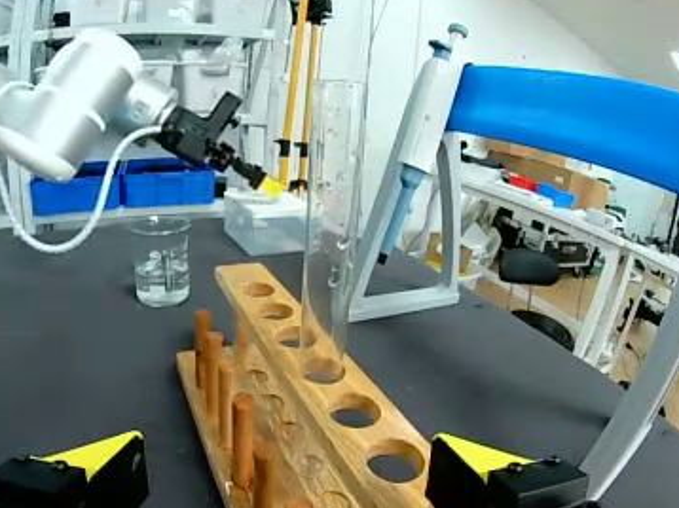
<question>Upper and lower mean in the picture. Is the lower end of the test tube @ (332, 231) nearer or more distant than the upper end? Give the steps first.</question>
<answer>Ends: lower (319, 382); upper (341, 81)
Axis, upper to lower (right, down, forward): [-0.08, 0.94, 0.34]
Result: More distant.</answer>
